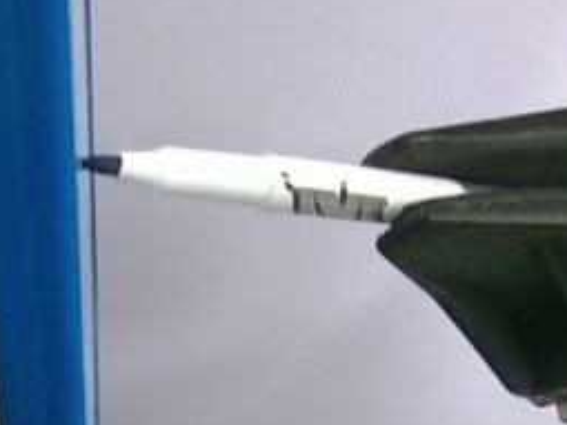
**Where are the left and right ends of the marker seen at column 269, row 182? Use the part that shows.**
column 83, row 162 and column 462, row 204

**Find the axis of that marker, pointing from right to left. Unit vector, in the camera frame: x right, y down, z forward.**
[-0.87, -0.10, -0.49]

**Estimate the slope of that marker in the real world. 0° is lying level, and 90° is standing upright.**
37 degrees

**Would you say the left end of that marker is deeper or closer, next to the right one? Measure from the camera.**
closer

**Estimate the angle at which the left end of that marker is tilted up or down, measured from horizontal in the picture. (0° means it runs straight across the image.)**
up by 6 degrees

